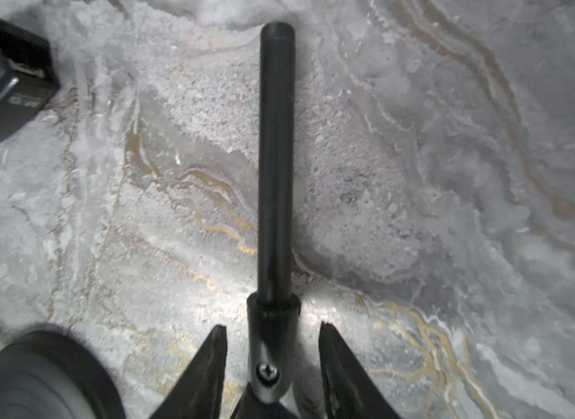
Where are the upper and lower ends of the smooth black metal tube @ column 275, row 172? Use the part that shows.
column 278, row 22 and column 273, row 303
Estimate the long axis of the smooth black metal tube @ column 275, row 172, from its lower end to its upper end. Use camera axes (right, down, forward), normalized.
(0.02, -1.00, -0.09)
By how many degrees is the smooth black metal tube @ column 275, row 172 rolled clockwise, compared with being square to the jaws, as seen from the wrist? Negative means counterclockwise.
1
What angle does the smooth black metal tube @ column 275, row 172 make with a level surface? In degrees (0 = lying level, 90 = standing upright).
3°
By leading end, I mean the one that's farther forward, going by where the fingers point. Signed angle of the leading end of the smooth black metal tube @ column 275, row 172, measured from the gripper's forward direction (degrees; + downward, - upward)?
-68
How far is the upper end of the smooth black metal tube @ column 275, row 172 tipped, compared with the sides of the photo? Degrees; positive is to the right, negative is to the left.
1
